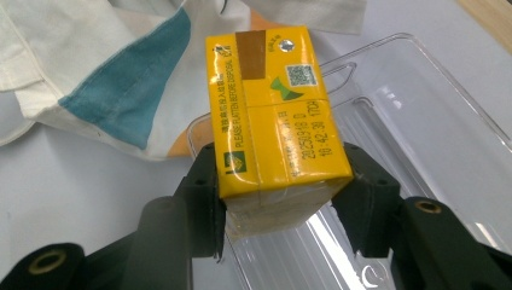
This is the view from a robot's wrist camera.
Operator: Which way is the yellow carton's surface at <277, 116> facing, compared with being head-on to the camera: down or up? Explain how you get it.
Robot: Normal (right, down, forward): [-0.02, -0.33, -0.94]
Result: up
